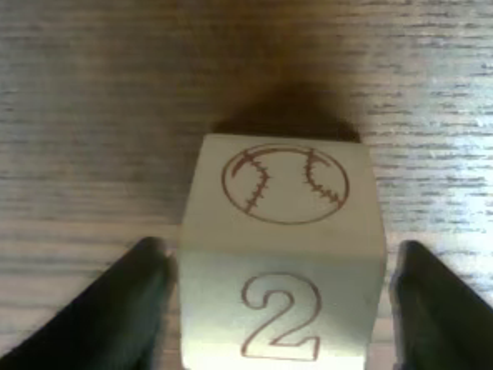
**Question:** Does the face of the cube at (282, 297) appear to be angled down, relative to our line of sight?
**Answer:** yes

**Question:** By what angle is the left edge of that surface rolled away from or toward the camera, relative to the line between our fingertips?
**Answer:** 0°

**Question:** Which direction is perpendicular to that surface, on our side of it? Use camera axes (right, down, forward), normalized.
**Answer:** (-0.07, 0.51, -0.86)

